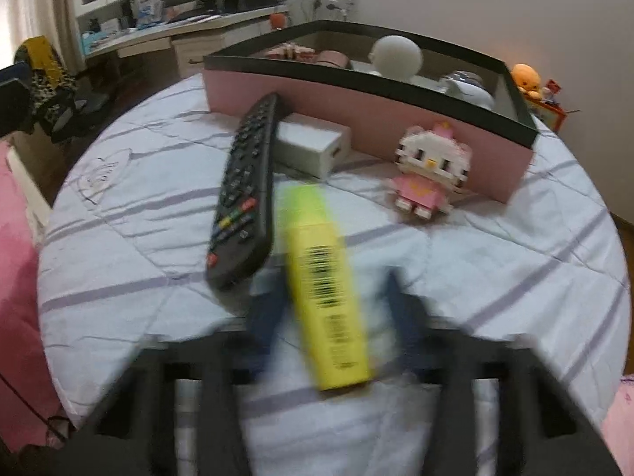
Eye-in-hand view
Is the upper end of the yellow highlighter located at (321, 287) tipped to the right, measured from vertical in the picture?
no

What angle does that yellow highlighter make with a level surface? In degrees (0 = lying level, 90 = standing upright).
14 degrees

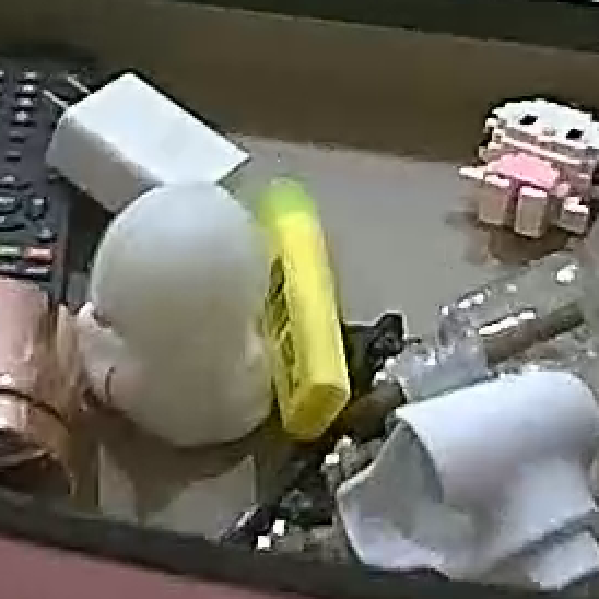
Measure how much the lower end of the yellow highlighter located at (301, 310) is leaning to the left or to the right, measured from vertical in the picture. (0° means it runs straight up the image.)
to the right by 6 degrees

